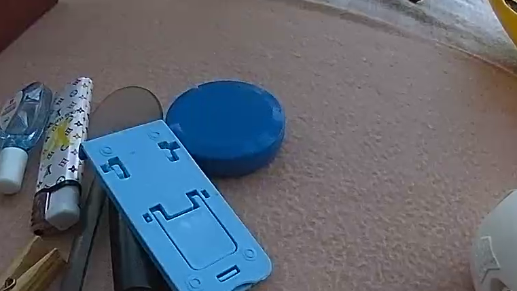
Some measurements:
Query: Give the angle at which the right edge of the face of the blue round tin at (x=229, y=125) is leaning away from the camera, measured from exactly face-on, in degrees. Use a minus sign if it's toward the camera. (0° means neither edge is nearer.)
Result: 0
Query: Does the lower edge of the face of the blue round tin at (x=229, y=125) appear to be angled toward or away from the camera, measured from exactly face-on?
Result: toward
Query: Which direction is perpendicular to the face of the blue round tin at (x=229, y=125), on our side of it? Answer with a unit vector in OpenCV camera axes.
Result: (0.06, -0.66, -0.75)
